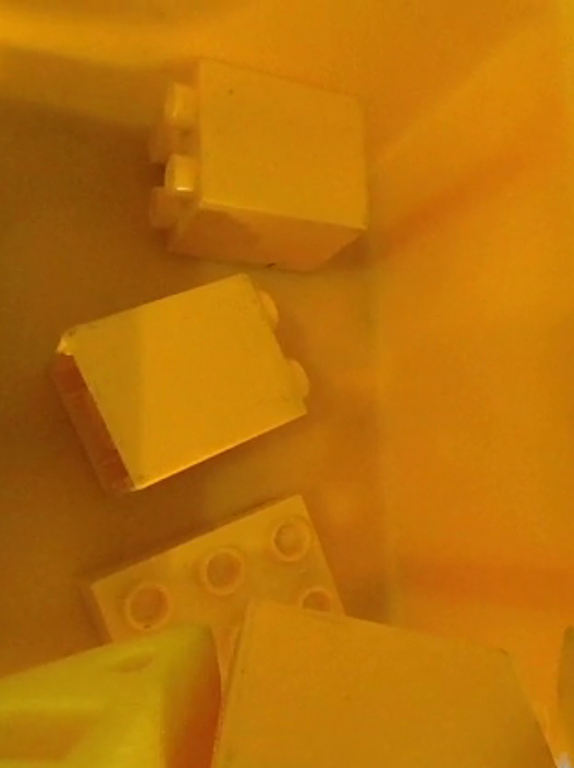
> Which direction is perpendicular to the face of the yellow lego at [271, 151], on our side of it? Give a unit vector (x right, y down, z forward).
[0.36, -0.11, -0.93]
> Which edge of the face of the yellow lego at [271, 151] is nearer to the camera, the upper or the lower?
the lower edge
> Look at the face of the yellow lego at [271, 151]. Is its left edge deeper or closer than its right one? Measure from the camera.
closer
